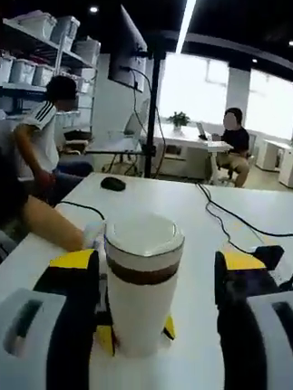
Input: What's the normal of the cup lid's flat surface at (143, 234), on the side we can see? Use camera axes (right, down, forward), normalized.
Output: (0.07, -0.89, -0.45)
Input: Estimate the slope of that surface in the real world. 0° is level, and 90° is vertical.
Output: 2°
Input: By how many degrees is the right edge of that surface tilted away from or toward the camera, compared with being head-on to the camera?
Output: 5° away
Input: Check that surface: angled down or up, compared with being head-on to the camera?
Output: Up
